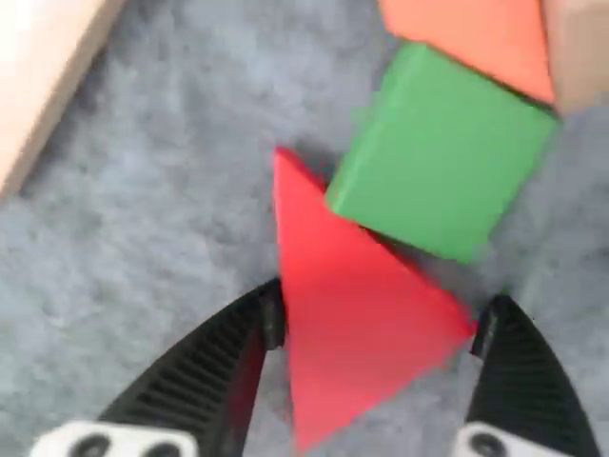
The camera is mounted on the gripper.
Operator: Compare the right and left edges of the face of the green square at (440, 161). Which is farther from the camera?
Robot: right
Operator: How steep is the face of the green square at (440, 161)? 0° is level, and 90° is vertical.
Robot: 10 degrees
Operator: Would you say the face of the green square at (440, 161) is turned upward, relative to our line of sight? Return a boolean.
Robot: false
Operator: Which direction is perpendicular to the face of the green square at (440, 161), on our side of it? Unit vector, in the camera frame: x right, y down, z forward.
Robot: x=0.10, y=0.46, z=-0.88
